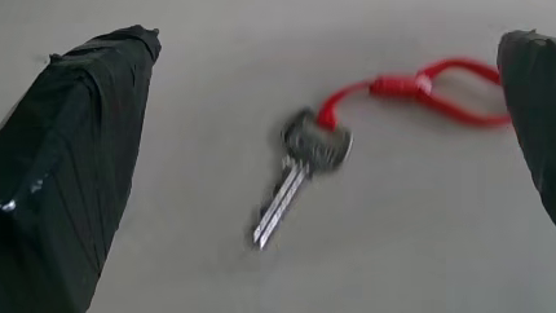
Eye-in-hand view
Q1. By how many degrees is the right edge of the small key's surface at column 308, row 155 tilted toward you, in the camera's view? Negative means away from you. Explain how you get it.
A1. Normal (right, down, forward): (0.04, -0.38, -0.93)
Result: -5

